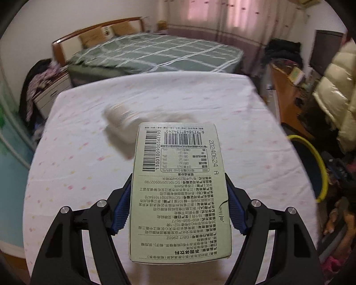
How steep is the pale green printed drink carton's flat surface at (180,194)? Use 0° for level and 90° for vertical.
3°.

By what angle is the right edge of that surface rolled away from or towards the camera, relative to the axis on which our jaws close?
3° away.

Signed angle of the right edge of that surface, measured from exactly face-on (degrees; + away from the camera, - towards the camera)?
5

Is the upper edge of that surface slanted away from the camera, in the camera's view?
Yep.

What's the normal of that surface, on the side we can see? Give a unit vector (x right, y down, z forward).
x=0.07, y=-0.56, z=-0.82

